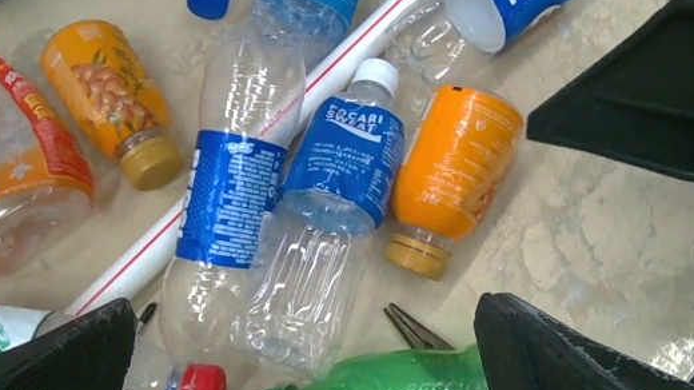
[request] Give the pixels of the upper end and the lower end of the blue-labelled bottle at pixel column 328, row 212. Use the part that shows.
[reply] column 379, row 59 and column 276, row 366
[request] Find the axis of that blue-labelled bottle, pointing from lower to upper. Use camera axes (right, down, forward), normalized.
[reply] [0.30, -0.90, 0.33]
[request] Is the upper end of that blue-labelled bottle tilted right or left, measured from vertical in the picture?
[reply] Right.
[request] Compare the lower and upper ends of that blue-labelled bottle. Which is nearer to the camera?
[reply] The lower end.
